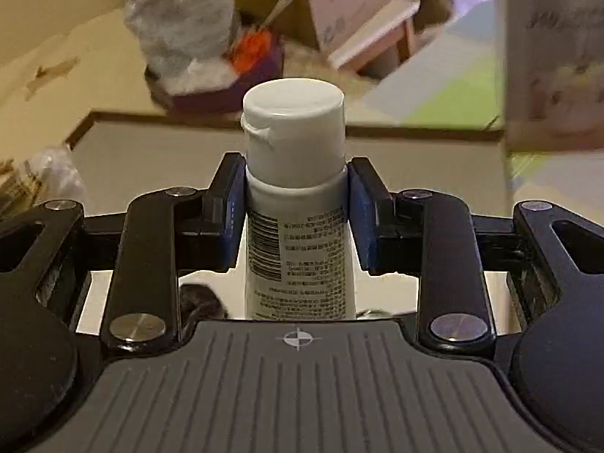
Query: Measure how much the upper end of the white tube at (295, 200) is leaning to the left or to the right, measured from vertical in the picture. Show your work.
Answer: Ends: upper (290, 78); lower (300, 322)
Result: 2° left
